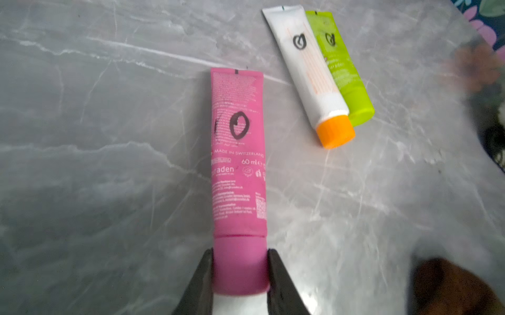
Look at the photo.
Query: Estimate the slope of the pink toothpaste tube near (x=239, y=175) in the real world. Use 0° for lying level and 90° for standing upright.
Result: 7°.
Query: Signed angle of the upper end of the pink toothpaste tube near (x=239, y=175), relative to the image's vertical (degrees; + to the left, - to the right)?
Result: 1
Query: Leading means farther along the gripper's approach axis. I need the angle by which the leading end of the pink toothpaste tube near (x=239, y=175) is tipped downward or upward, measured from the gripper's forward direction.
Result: 39° up.
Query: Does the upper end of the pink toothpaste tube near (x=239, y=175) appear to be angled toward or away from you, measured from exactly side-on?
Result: Away.
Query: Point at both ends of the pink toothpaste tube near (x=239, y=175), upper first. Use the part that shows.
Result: (x=237, y=67) and (x=240, y=295)
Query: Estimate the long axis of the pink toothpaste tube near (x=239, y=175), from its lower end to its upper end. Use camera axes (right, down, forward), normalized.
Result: [-0.04, -0.91, 0.41]
